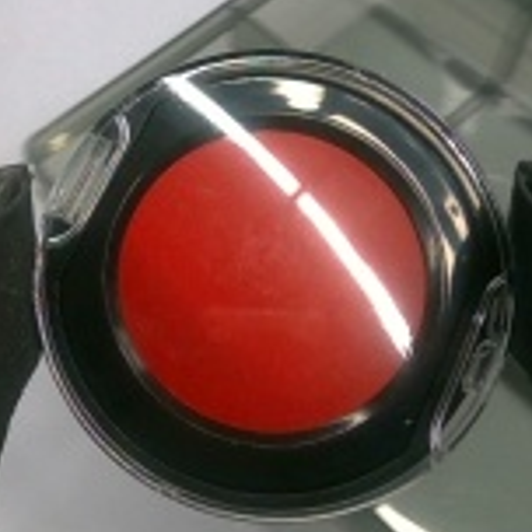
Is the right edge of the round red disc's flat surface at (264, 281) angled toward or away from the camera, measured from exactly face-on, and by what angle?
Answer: 0 deg.
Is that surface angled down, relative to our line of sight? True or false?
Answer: False.
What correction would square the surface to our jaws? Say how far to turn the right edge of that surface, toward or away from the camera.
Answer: Turn it away from the camera by 4 deg.
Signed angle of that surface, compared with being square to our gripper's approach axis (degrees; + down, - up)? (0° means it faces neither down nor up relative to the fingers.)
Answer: -30
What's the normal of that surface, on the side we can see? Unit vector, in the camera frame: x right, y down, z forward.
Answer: x=0.00, y=-0.17, z=-0.98
